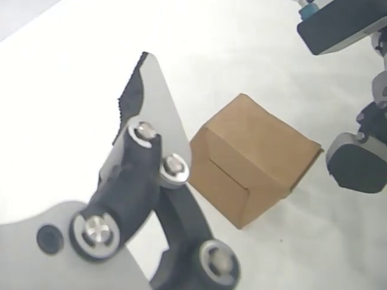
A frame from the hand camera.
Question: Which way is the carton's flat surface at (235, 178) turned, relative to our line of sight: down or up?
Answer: Down.

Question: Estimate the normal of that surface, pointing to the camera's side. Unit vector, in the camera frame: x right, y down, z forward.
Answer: [-0.50, 0.49, -0.71]

